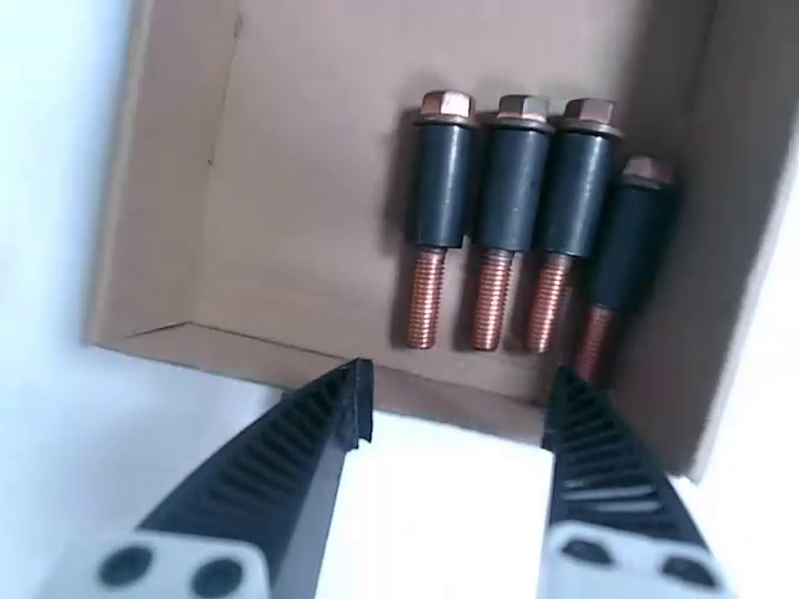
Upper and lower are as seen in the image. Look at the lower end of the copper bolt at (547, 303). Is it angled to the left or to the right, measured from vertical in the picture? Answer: left
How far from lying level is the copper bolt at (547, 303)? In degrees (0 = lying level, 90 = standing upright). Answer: 4 degrees
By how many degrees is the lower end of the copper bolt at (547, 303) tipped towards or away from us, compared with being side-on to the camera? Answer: 9 degrees away
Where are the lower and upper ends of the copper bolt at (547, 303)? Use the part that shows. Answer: (535, 353) and (559, 253)
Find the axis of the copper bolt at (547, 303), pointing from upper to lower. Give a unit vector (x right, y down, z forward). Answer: (-0.18, 0.96, 0.20)
